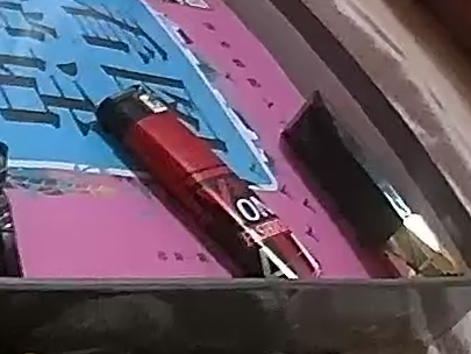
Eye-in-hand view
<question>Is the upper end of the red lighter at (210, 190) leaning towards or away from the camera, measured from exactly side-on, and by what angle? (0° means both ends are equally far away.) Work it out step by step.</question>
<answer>Ends: upper (109, 93); lower (303, 294)
Axis, lower to upper (right, down, forward): [-0.71, -0.68, 0.20]
Result: 13° away</answer>
